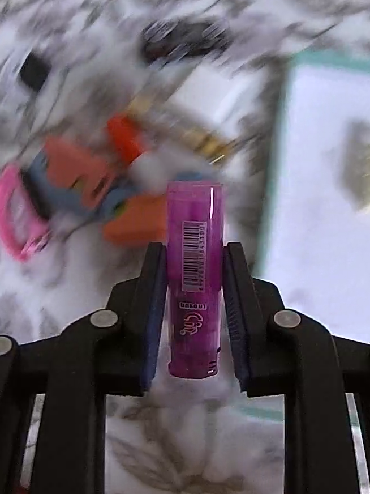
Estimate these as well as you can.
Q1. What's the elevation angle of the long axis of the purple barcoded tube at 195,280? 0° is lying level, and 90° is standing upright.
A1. 24°

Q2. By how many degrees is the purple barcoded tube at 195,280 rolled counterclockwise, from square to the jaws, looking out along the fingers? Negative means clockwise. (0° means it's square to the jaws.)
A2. -1

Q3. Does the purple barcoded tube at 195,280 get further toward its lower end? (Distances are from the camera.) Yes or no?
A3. yes

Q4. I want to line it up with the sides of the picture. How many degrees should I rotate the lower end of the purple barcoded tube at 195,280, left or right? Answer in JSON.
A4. {"turn": "right", "degrees": 2}

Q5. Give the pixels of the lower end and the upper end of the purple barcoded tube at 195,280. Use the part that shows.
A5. 192,378 and 198,181

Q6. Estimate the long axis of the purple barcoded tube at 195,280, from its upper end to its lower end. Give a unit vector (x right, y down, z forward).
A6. (-0.02, 0.96, 0.27)

